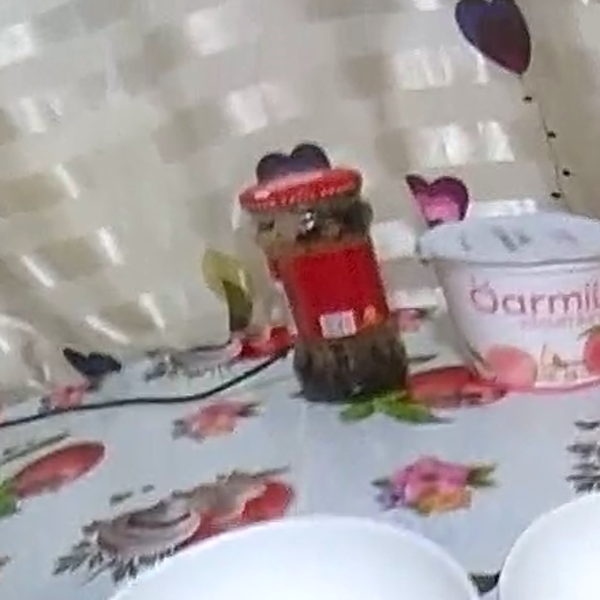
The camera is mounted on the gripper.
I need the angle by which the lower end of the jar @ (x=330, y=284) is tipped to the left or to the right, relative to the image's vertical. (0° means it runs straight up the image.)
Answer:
15 degrees right
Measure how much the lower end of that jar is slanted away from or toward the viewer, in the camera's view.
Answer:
16 degrees away
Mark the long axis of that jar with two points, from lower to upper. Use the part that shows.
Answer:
(x=359, y=399) and (x=299, y=171)
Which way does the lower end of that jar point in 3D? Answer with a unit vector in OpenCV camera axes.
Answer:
[0.22, 0.93, 0.29]
